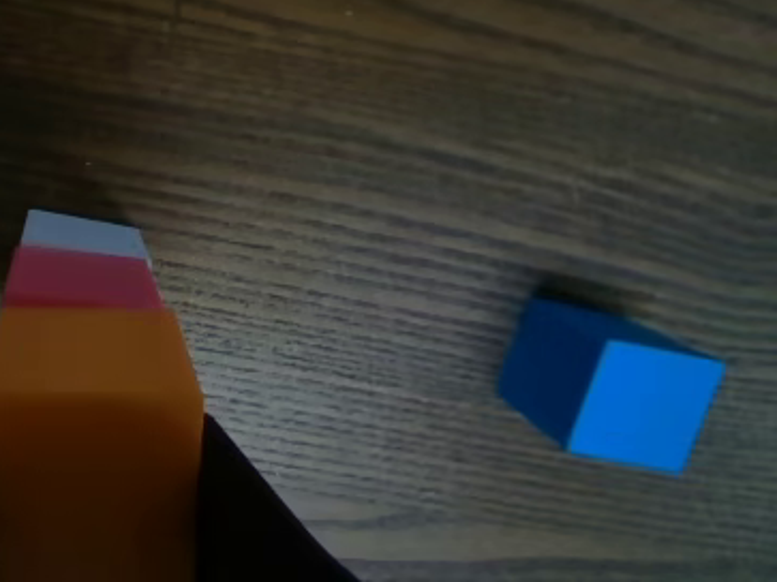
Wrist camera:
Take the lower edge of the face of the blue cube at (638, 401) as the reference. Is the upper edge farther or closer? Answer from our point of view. closer
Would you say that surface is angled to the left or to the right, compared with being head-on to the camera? right
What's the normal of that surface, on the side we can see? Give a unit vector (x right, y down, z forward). x=0.36, y=0.29, z=-0.89
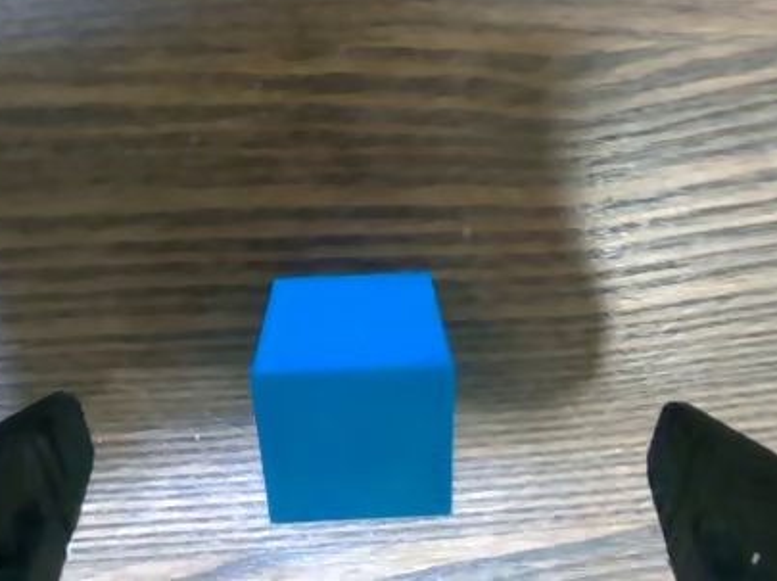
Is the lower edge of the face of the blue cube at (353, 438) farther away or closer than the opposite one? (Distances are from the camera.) farther away
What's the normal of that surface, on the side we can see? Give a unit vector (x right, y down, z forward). x=0.03, y=0.42, z=-0.91
